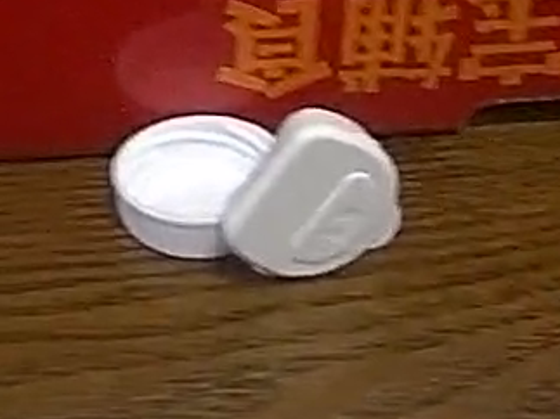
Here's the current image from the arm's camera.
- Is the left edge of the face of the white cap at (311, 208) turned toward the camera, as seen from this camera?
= yep
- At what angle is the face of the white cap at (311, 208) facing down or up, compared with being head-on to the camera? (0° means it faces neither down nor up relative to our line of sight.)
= down by 30°
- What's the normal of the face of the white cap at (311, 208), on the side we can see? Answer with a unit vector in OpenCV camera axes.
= x=0.31, y=0.48, z=-0.82
